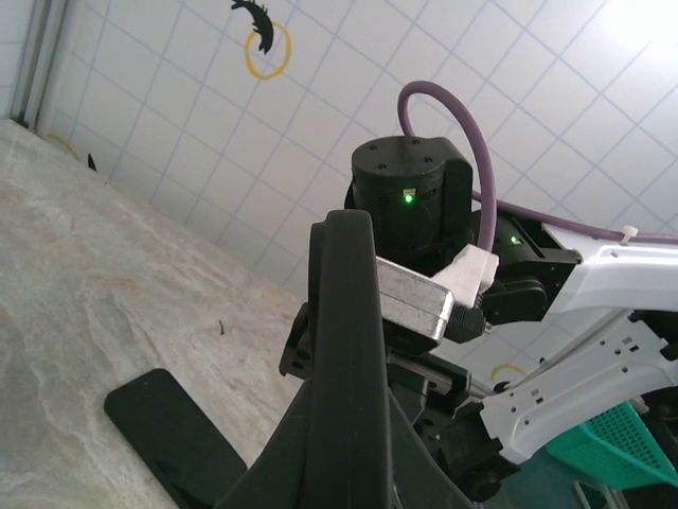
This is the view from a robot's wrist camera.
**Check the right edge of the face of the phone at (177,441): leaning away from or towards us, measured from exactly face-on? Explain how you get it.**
Normal (right, down, forward): (0.56, -0.68, -0.47)
Result: away from us

